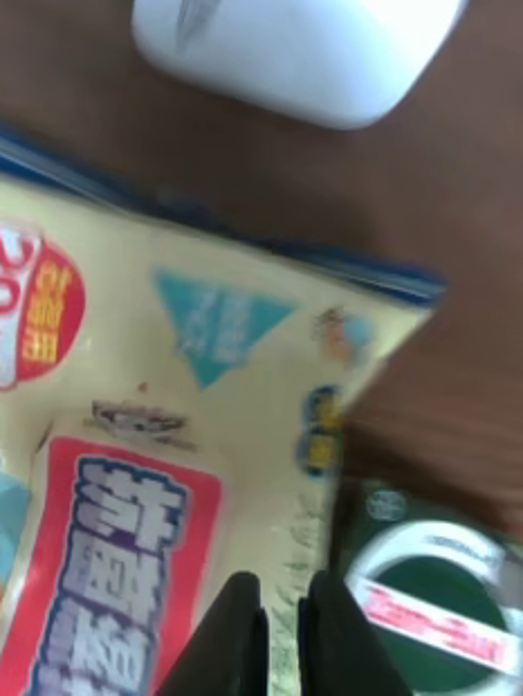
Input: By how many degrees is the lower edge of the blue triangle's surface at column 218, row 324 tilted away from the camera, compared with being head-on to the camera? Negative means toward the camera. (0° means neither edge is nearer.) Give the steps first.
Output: Normal (right, down, forward): [0.26, -0.06, -0.96]
Result: -5
